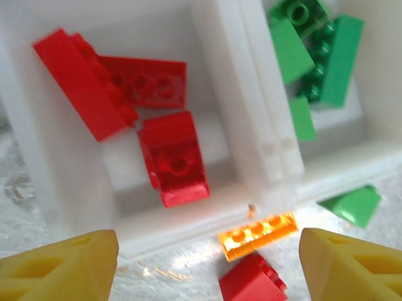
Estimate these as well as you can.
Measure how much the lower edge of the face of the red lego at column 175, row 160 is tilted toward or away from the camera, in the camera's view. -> Away from the camera by 7 degrees
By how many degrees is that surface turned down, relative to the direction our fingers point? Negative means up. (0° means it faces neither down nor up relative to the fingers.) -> -21
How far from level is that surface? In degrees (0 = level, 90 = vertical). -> 1 degree
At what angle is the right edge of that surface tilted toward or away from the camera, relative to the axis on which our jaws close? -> Away from the camera by 6 degrees
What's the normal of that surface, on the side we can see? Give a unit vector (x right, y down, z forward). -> [0.07, 0.08, -0.99]
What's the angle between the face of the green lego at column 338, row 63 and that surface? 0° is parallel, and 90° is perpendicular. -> 1 degree
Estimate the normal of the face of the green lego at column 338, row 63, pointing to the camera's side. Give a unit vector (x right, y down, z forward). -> [0.05, 0.09, -0.99]
